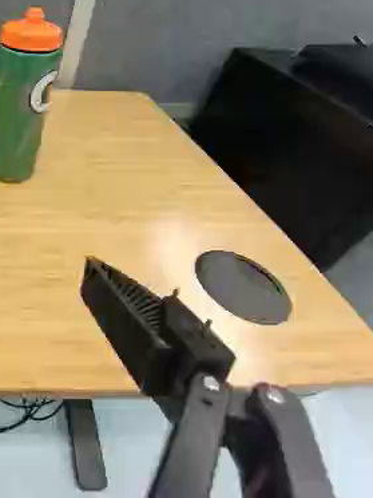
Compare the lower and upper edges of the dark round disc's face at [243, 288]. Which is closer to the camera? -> Lower
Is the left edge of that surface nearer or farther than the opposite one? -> Nearer
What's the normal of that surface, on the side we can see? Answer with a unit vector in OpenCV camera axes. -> [0.43, -0.65, -0.63]
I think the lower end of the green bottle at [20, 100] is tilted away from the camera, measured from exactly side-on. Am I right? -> Yes
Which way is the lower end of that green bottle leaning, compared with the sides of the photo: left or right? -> Left
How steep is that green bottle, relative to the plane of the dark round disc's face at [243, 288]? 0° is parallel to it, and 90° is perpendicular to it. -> 86 degrees
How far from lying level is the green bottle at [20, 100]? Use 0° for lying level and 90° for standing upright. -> 87 degrees
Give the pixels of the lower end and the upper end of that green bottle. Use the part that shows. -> [4, 181] and [38, 7]
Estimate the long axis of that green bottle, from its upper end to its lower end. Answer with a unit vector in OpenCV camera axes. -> [-0.45, 0.68, 0.58]
